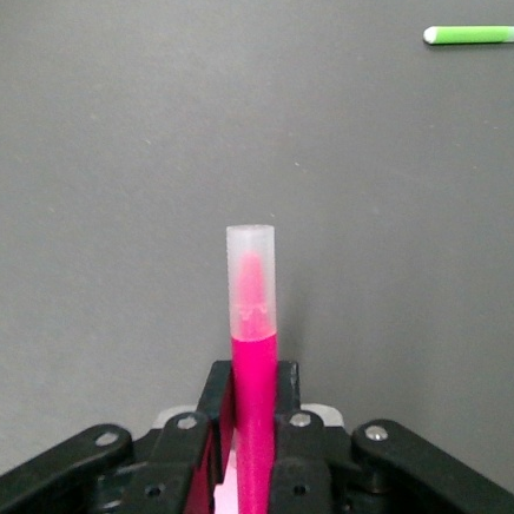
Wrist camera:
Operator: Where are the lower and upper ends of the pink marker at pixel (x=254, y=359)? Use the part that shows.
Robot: (x=257, y=513) and (x=250, y=226)
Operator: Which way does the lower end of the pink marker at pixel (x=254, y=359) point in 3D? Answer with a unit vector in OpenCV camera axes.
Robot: [0.02, 1.00, 0.08]
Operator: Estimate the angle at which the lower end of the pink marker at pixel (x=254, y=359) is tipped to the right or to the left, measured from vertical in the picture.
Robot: 1° right.
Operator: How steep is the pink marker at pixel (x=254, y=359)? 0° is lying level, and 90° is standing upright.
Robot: 25°.
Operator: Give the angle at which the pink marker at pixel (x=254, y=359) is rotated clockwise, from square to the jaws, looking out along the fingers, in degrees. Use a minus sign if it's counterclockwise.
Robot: 0
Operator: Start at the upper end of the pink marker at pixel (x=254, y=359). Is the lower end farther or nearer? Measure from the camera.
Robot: Farther.
